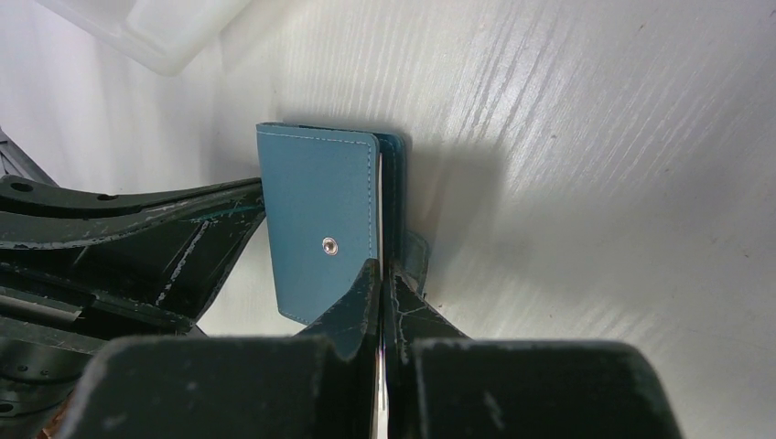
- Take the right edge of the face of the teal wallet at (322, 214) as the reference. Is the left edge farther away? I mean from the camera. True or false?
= True.
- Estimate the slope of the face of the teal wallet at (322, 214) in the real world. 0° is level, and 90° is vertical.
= 2 degrees.
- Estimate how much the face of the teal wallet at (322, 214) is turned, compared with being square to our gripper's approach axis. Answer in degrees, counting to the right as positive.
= -37
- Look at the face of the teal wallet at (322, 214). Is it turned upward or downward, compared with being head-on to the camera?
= Down.
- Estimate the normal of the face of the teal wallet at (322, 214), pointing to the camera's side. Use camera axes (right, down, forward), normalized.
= (-0.55, 0.30, -0.78)
